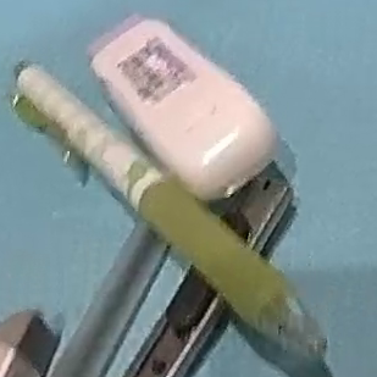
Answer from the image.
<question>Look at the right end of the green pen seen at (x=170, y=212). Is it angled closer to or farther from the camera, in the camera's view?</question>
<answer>closer</answer>
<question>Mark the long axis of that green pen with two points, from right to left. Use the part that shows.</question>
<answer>(x=324, y=355) and (x=16, y=70)</answer>
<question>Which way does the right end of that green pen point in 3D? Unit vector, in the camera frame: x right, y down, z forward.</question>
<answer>(0.56, 0.49, -0.67)</answer>
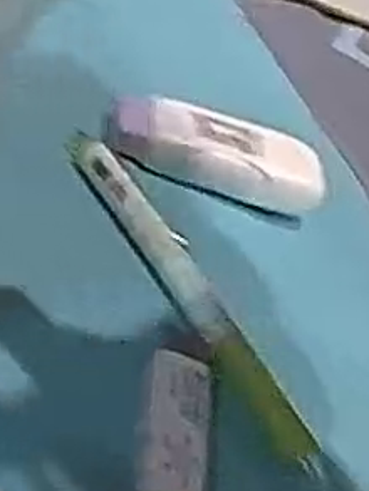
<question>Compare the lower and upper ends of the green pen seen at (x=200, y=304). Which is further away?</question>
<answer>upper</answer>
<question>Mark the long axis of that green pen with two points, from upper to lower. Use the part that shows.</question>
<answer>(x=75, y=137) and (x=313, y=477)</answer>
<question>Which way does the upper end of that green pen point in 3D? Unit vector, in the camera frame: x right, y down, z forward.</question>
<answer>(-0.60, -0.73, 0.32)</answer>
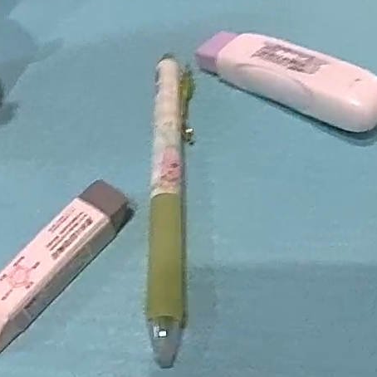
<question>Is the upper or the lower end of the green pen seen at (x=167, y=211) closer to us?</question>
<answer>lower</answer>
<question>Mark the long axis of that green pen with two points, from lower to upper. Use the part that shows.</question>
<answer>(x=165, y=368) and (x=169, y=56)</answer>
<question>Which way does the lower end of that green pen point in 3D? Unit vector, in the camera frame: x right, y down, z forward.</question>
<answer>(0.01, 0.78, -0.63)</answer>
